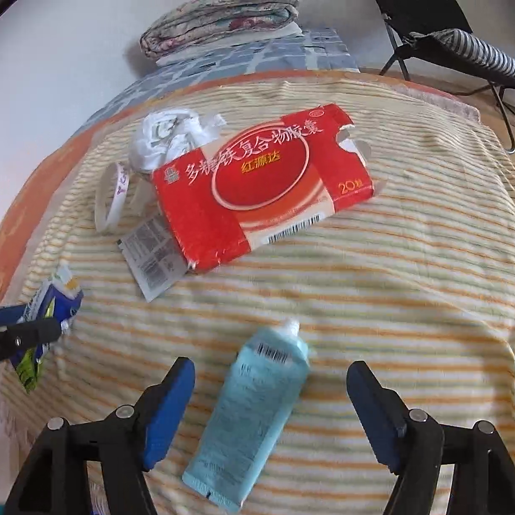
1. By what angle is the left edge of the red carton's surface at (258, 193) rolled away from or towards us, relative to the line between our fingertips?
Towards by 3°.
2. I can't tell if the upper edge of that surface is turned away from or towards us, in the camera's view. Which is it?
Away.
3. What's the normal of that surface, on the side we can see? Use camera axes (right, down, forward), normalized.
(0.03, -0.15, -0.99)
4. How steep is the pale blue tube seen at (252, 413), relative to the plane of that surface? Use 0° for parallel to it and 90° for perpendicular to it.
8°.
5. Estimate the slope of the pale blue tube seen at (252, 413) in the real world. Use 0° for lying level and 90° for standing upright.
8°.
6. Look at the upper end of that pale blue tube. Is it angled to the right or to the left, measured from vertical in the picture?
Right.
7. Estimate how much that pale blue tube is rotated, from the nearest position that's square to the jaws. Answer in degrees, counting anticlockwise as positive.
-26
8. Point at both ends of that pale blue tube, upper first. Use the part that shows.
(293, 320) and (208, 502)
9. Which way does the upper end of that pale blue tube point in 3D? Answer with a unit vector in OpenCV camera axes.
(0.41, -0.87, 0.29)
